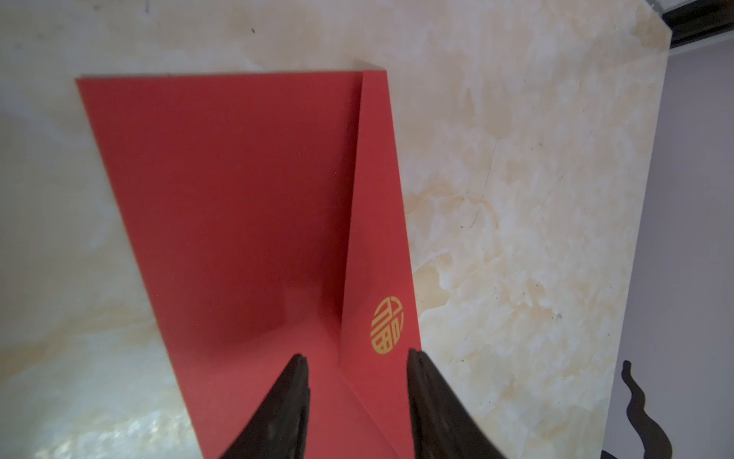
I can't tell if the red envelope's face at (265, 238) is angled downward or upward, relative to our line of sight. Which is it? down
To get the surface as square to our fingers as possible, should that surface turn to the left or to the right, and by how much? turn it left by 28°
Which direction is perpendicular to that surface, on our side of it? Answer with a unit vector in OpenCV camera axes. [0.46, 0.12, -0.88]
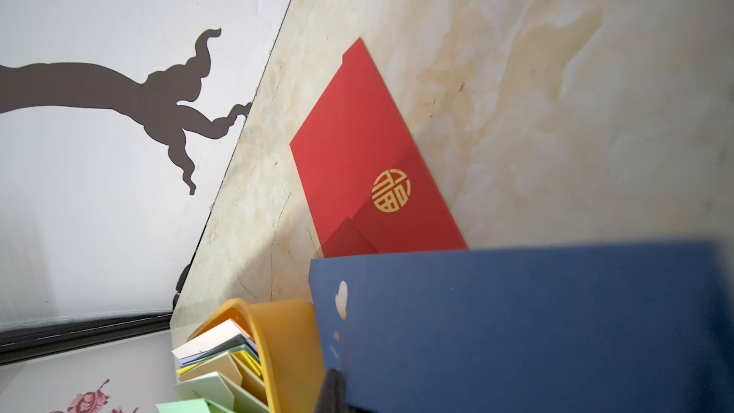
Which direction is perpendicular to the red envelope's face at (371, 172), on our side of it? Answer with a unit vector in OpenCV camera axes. [-0.67, -0.07, -0.74]
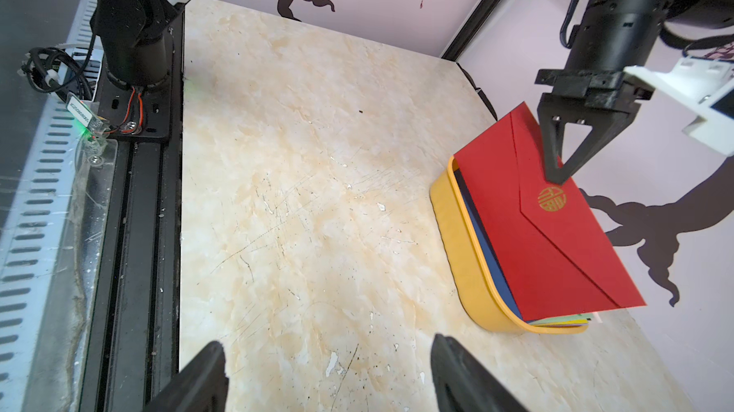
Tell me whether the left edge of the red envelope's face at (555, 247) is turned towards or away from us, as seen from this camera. away
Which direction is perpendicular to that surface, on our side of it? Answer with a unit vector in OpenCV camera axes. [-0.77, -0.06, -0.64]
